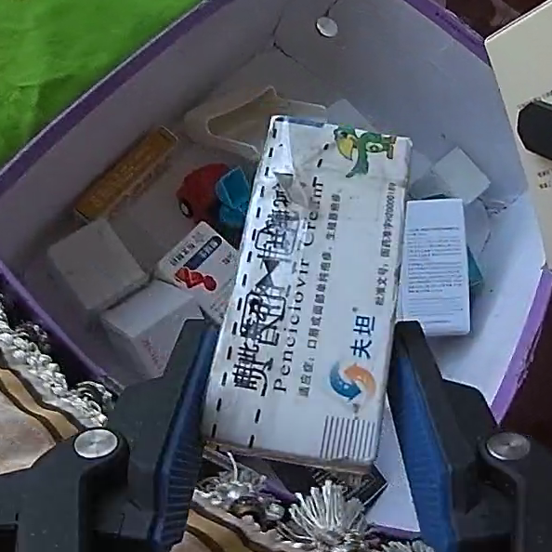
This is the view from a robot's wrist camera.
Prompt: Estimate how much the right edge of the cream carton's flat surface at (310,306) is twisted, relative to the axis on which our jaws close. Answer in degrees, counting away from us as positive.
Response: 1

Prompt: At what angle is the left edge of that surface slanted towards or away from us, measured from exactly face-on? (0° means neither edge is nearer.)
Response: Towards us by 3°

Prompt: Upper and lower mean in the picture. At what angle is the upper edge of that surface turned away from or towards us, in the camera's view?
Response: Away from us by 16°

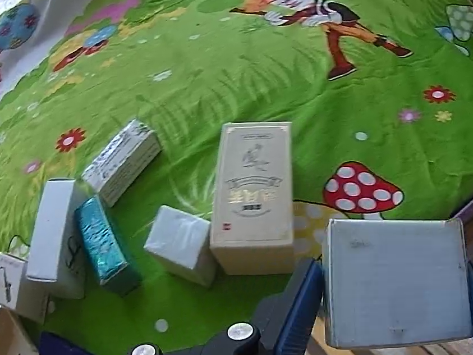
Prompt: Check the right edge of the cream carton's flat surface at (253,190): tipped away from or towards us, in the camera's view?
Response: Towards us

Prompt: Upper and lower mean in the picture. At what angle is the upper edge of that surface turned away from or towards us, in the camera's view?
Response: Away from us by 31°

